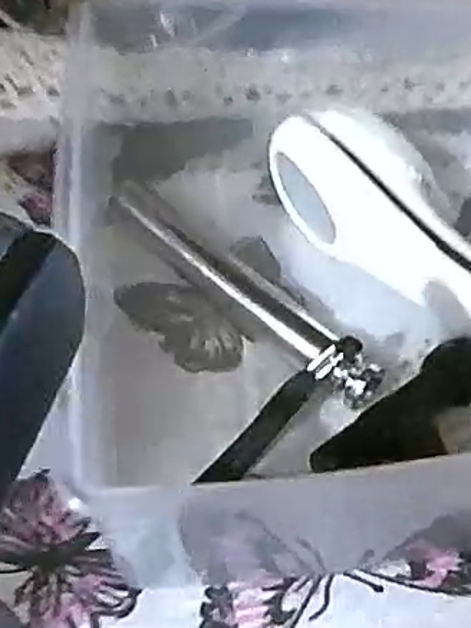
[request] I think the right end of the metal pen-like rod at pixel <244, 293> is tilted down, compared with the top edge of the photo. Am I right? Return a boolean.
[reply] True
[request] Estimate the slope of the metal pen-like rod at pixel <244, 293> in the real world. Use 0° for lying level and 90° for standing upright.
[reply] 13 degrees
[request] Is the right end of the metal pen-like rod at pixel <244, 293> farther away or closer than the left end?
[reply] Closer
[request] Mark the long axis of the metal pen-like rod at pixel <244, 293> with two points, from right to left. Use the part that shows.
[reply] <379, 386> and <113, 194>
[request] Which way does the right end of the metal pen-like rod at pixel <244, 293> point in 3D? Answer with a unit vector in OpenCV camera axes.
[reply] [0.67, 0.51, -0.54]
